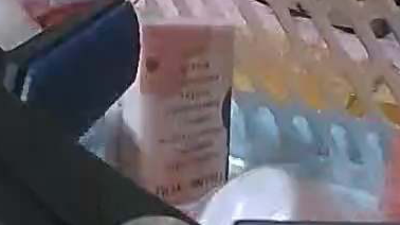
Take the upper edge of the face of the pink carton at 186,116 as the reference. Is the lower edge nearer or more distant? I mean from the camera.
More distant
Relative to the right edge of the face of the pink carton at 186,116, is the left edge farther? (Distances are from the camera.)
Nope
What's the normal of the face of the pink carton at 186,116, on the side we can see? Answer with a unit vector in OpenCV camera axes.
x=0.65, y=0.19, z=-0.73
